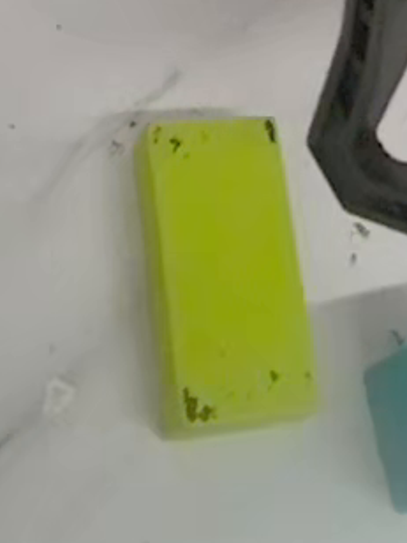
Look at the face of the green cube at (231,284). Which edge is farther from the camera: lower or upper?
upper
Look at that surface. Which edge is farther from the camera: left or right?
right
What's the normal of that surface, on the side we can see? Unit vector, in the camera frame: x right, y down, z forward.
x=0.26, y=-0.27, z=-0.93
